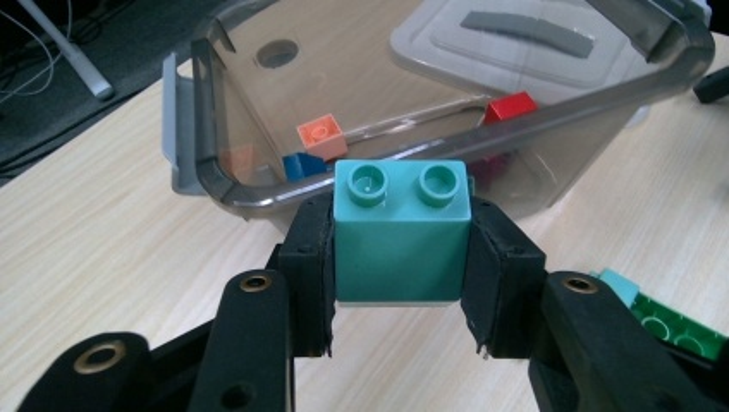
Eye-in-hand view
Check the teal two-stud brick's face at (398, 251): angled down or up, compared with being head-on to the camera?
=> down
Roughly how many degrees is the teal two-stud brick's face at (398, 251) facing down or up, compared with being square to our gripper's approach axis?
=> down by 2 degrees
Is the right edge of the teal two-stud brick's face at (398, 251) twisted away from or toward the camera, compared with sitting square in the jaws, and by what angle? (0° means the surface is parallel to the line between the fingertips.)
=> toward by 1 degree
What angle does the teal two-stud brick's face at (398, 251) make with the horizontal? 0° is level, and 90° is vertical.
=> 52 degrees
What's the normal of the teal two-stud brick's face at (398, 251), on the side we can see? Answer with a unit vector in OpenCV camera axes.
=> [-0.02, 0.34, -0.94]
